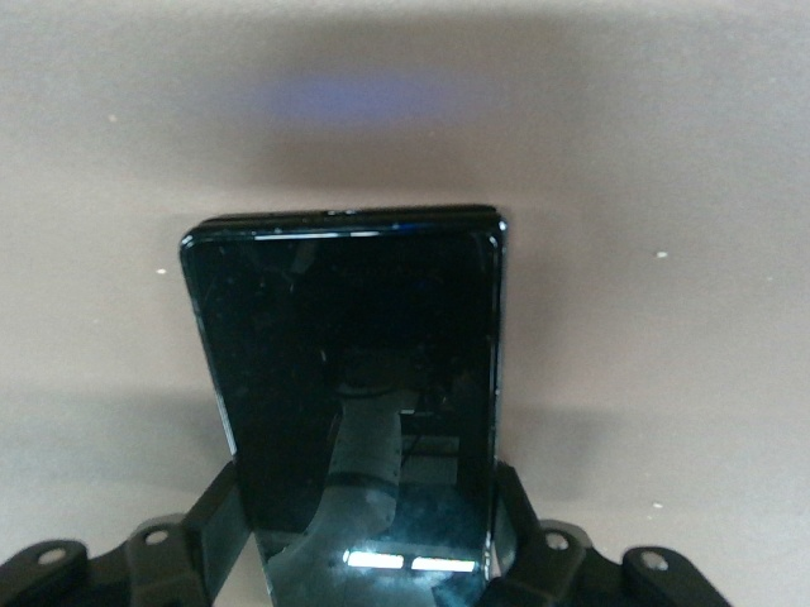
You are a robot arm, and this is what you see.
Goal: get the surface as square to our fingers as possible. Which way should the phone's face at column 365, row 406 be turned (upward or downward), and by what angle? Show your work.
Normal (right, down, forward): [-0.05, 0.39, -0.92]
Fingers: [0.00, -0.11, 0.99]
Result: Turn it up by 16°.

